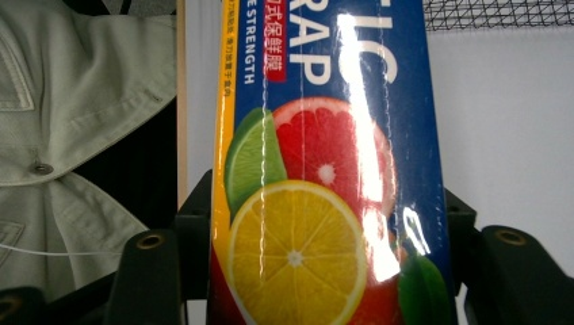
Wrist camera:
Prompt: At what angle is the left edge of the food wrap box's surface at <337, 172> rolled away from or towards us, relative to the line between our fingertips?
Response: 1° away.

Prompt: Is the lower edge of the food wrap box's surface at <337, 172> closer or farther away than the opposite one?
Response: Closer.

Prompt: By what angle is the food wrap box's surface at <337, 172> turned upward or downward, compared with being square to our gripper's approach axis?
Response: 31° up.

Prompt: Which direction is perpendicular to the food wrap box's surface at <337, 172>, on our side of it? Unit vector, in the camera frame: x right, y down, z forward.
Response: [-0.01, -0.23, -0.97]

